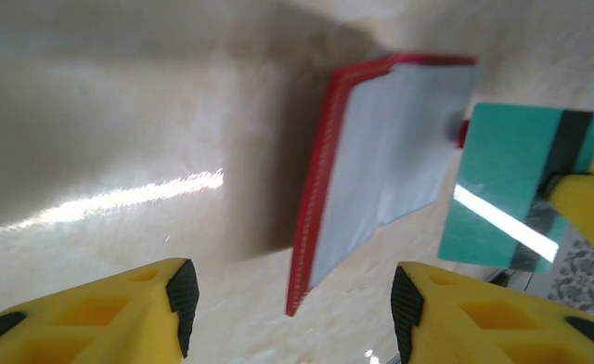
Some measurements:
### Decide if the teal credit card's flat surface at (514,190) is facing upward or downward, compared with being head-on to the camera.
Downward

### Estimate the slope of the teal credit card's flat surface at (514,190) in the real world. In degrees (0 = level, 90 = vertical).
49 deg

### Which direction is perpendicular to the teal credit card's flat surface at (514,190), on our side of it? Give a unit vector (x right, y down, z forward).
x=-0.15, y=0.39, z=-0.91

